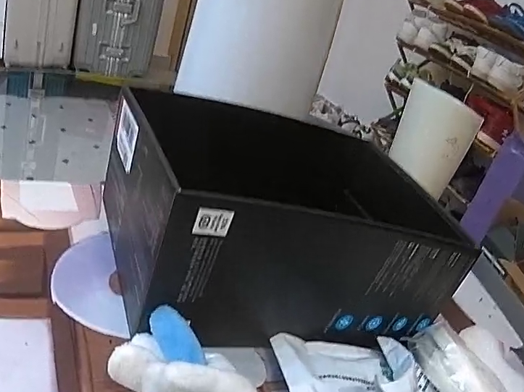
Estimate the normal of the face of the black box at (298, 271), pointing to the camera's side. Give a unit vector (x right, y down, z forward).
(0.37, 0.52, -0.77)

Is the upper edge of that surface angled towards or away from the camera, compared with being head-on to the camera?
towards

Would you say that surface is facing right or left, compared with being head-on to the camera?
right

